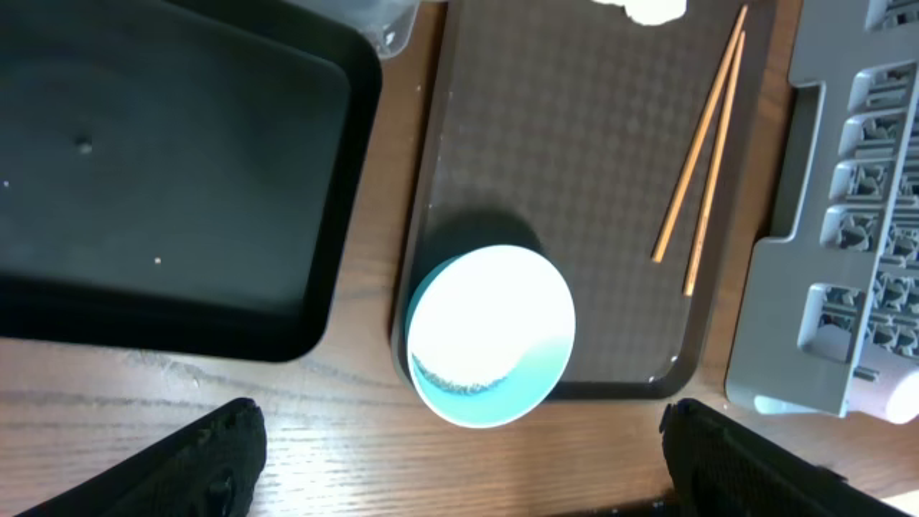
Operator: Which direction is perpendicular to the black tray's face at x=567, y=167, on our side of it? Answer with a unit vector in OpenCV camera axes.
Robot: (0.40, 0.13, -0.91)
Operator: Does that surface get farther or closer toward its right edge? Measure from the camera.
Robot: Farther
